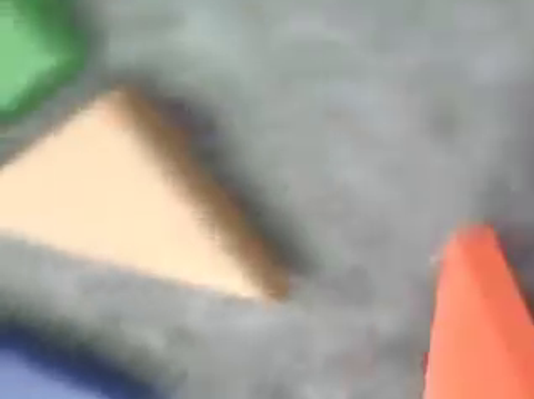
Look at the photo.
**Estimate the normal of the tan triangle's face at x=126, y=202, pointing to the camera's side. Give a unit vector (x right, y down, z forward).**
x=-0.40, y=0.41, z=-0.82

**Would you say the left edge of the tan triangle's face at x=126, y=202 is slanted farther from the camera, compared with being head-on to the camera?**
Yep

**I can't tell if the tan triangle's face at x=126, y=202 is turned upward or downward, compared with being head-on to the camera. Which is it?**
Downward

